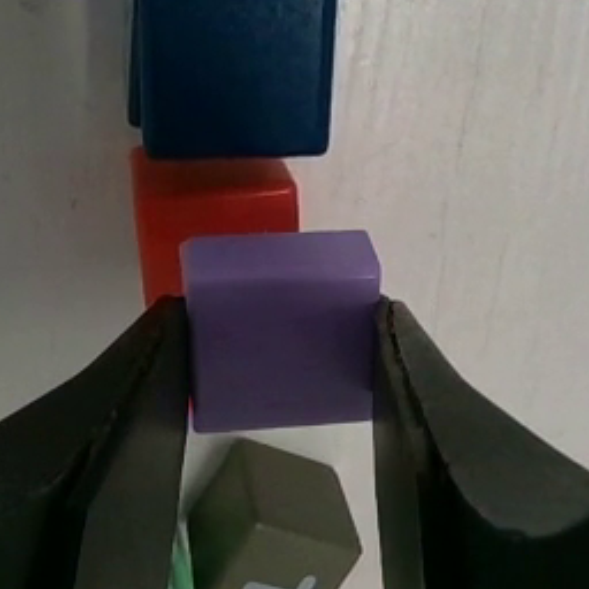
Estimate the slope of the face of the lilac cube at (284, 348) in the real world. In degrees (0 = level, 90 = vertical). 1 deg
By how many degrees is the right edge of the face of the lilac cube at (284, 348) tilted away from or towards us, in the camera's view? 10 deg away
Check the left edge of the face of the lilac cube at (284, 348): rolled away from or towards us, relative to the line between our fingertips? towards
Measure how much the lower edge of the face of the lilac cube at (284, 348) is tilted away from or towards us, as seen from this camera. 32 deg away
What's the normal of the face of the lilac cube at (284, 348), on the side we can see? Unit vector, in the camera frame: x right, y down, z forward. [0.16, 0.47, -0.87]
